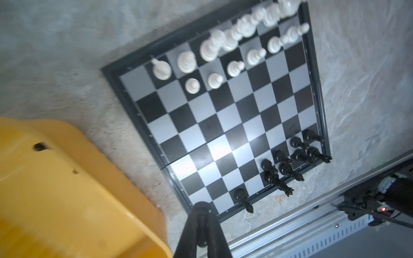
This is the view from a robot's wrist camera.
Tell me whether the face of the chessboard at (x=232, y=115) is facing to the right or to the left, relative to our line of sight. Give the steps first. Normal (right, down, forward): x=0.23, y=0.21, z=-0.95
Result: Right
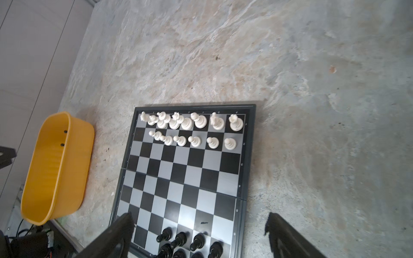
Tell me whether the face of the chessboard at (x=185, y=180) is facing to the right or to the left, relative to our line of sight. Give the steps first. Normal (right, down, forward): x=-0.38, y=-0.26, z=-0.89
Result: Left
